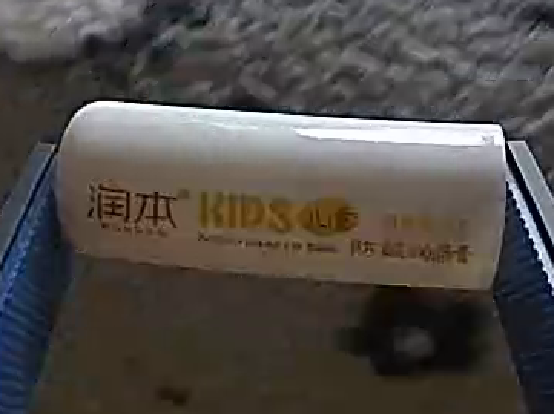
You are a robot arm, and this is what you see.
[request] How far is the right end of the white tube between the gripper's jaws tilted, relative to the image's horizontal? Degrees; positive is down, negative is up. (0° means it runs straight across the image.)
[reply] 5
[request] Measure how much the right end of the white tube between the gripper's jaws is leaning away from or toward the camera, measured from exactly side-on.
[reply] 8° toward
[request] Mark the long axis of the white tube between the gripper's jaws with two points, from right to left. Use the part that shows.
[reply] (504, 214) and (57, 176)
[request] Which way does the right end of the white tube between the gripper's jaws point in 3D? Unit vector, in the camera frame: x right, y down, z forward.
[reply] [0.99, 0.09, -0.13]
